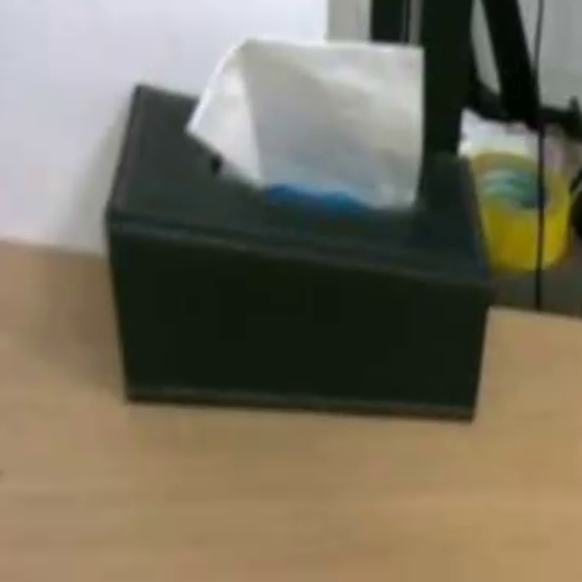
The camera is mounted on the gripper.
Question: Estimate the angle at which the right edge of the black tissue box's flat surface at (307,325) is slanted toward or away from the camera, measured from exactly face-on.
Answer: 0°

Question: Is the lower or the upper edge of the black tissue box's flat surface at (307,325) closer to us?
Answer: Upper

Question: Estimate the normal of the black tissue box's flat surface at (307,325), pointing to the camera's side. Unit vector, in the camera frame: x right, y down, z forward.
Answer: [-0.02, 0.52, -0.85]

